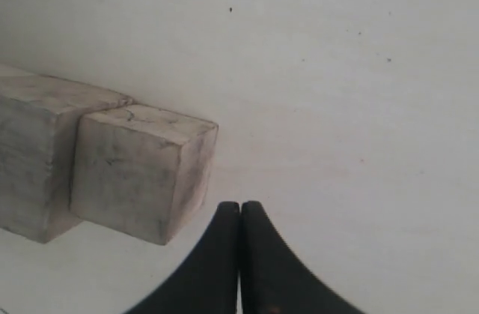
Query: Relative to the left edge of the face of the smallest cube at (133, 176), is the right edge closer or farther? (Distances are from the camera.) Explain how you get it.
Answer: Normal (right, down, forward): (-0.28, 0.22, -0.93)
Result: closer
